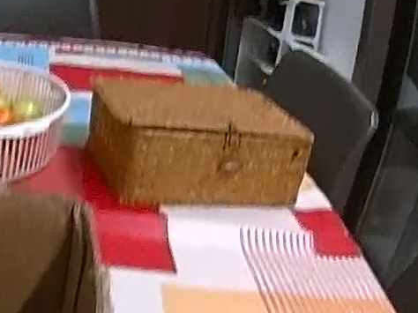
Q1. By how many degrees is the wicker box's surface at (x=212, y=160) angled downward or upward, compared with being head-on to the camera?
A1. down by 28 degrees

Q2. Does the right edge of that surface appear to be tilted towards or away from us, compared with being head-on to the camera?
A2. away

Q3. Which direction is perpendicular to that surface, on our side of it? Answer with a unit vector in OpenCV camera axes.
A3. x=0.42, y=0.42, z=-0.81

